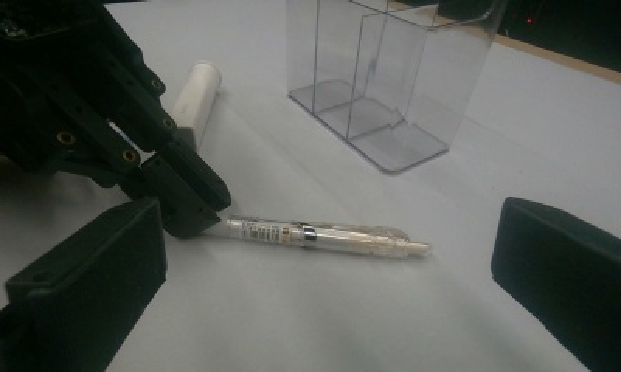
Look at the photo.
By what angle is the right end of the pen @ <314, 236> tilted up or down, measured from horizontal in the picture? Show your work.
Ends: right <429, 248>; left <205, 224>
Result: 6° down.
